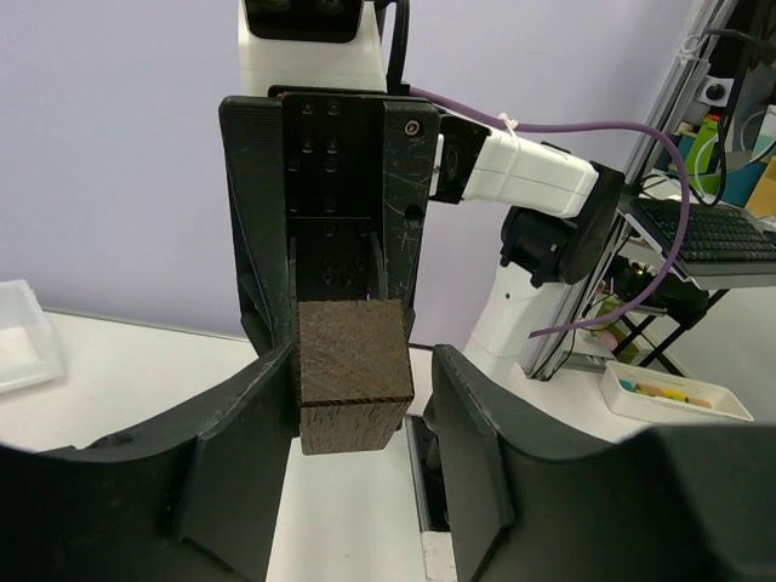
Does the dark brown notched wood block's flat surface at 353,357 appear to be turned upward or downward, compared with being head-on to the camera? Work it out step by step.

Normal (right, down, forward): [0.13, -0.56, -0.82]
Result: up

